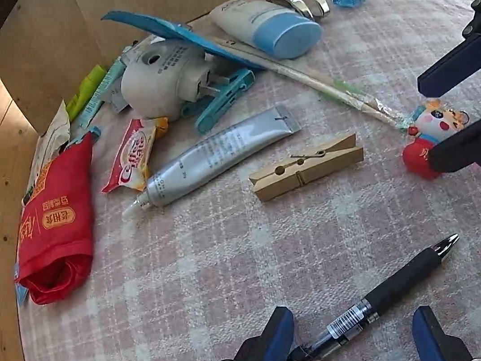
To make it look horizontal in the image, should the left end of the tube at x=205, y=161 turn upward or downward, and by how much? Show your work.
Ends: left x=124, y=218; right x=294, y=114
Result: turn it 31 deg upward
